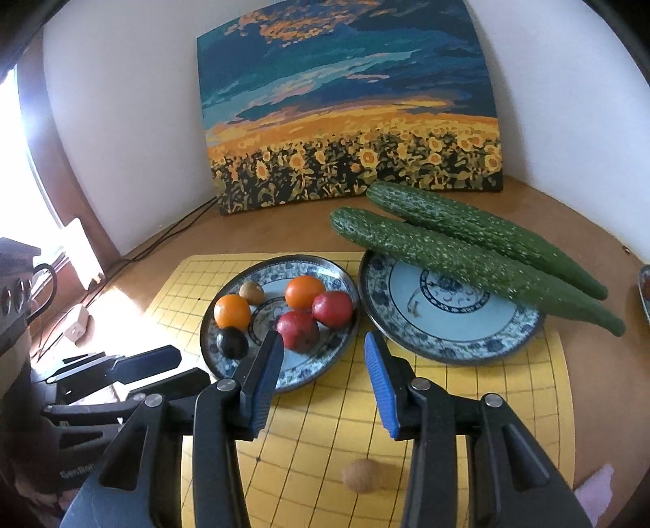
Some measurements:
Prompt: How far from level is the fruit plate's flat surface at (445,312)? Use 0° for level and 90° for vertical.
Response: 1 degree

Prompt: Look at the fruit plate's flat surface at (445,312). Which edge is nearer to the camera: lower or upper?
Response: The lower edge

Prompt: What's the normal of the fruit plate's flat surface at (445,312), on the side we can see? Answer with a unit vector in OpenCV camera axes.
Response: (-0.19, -0.75, -0.63)

